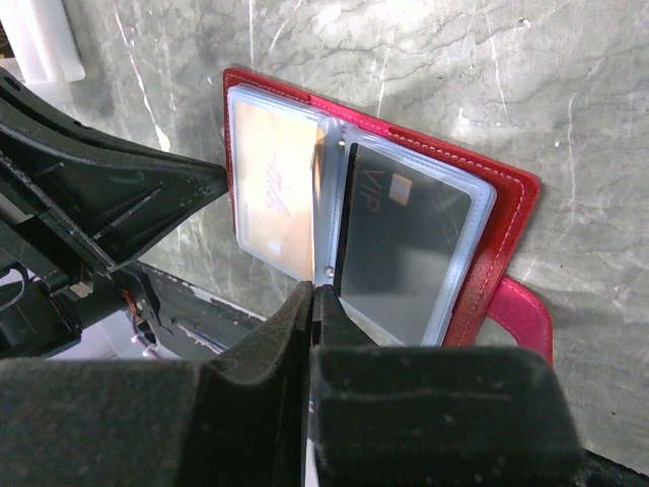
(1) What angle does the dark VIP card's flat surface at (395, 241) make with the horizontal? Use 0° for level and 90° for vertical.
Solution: 1°
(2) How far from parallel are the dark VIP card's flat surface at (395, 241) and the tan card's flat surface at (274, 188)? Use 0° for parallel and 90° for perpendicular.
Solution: 3°
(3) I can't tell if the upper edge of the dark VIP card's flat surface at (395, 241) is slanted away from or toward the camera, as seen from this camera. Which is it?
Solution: toward the camera
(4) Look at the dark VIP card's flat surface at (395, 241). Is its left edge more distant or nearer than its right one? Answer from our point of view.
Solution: more distant
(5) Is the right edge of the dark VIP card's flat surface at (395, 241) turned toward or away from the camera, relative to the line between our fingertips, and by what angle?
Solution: 41° toward the camera
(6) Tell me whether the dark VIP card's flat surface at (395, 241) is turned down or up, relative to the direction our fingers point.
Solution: up
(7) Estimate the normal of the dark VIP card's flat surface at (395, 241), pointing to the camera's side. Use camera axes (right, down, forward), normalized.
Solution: x=-0.67, y=0.40, z=-0.63
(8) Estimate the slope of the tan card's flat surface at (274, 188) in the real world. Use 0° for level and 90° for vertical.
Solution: 3°
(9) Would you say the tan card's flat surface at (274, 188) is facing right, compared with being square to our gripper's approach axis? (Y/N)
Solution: N
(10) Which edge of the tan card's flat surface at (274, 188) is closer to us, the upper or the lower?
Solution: the upper edge
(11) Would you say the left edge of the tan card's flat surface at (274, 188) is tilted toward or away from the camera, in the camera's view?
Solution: away from the camera
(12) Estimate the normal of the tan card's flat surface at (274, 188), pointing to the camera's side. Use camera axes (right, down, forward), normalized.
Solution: x=-0.62, y=0.42, z=-0.66
